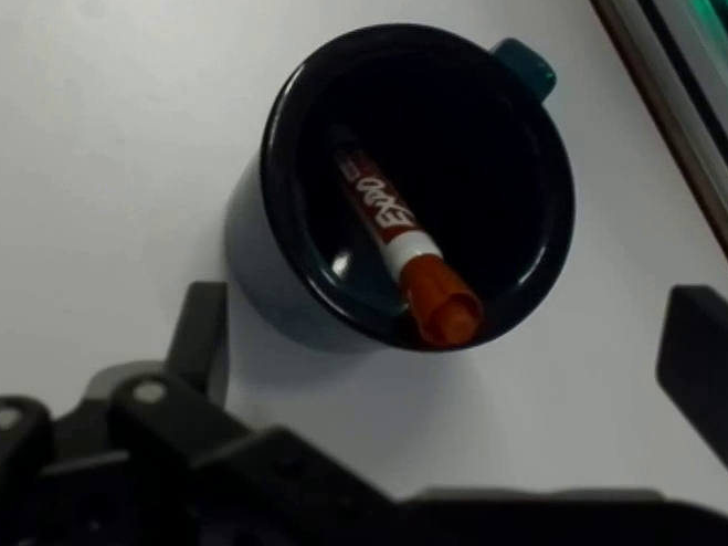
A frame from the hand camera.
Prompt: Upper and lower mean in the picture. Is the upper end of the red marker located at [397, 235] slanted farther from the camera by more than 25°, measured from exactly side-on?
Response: Yes.

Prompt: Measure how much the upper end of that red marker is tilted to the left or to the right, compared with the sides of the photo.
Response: To the left by 32°.

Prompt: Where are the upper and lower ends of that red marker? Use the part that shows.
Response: [332, 129] and [464, 343]

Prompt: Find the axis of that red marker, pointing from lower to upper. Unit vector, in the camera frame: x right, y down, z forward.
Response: x=-0.32, y=-0.61, z=0.73

